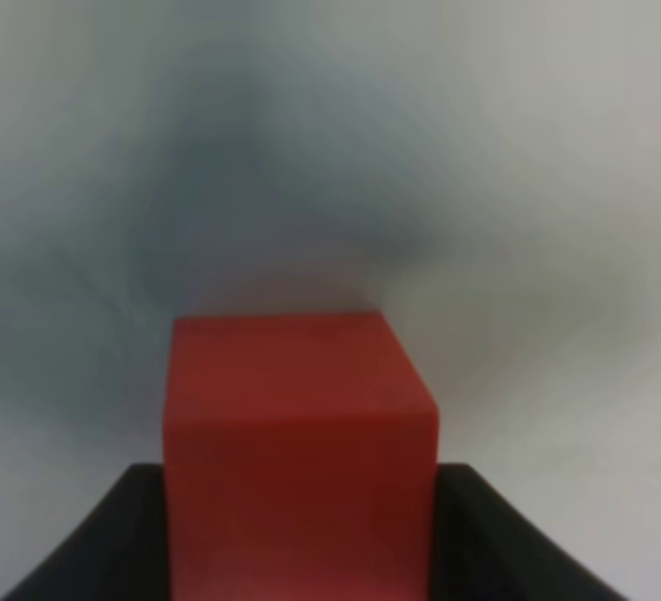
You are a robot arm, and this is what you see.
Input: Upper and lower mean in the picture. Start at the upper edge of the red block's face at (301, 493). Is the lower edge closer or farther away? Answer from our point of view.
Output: Farther away
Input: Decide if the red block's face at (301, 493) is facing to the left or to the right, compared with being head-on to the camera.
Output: Right
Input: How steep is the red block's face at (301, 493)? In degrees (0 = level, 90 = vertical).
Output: 4°
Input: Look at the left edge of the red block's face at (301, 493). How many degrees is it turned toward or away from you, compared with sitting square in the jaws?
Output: Toward by 6°
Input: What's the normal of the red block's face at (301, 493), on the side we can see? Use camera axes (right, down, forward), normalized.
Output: x=0.17, y=0.26, z=-0.95
